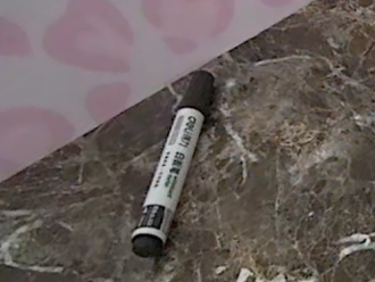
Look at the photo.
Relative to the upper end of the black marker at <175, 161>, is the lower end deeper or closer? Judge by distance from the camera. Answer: Closer.
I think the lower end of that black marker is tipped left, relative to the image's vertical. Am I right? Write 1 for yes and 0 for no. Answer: 1
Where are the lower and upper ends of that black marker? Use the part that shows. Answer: <143, 255> and <205, 71>
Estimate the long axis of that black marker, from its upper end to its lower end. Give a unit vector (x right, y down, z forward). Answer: x=-0.20, y=0.70, z=-0.69
